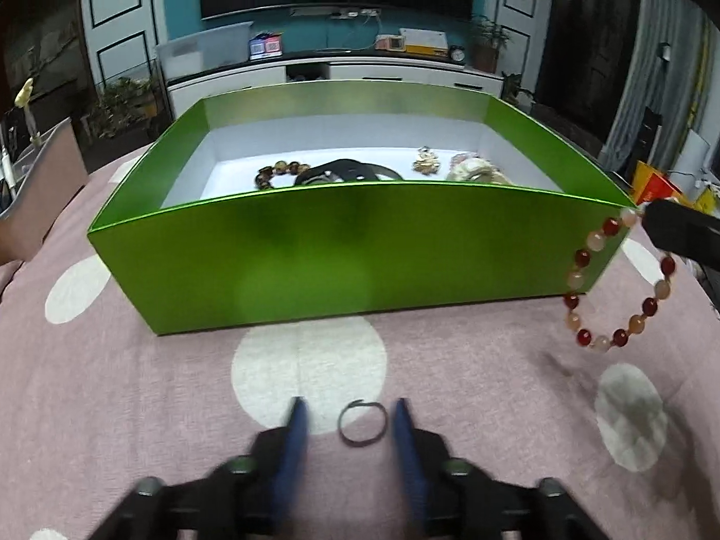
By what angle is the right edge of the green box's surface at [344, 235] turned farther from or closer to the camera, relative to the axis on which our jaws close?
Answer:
Farther from the camera by 7 deg
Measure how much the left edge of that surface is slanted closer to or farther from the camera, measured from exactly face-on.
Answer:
Closer to the camera by 9 deg
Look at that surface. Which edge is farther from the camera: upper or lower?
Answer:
The lower edge
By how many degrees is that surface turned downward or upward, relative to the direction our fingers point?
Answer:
Downward by 40 deg
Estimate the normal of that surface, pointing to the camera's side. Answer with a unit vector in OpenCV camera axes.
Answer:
x=0.15, y=0.71, z=-0.69
